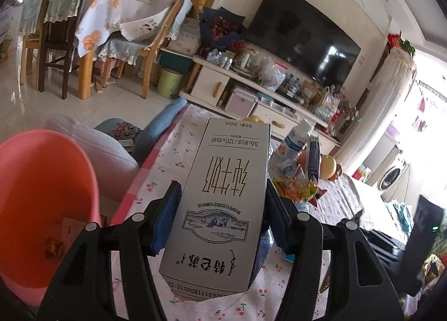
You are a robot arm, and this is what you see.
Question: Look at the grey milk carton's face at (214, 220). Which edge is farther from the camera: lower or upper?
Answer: The upper edge.

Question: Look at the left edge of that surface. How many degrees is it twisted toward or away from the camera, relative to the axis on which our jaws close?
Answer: 6° away from the camera.

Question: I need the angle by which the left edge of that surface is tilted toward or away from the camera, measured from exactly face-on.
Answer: 8° away from the camera.

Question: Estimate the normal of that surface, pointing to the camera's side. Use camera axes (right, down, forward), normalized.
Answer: [-0.08, -0.51, -0.86]

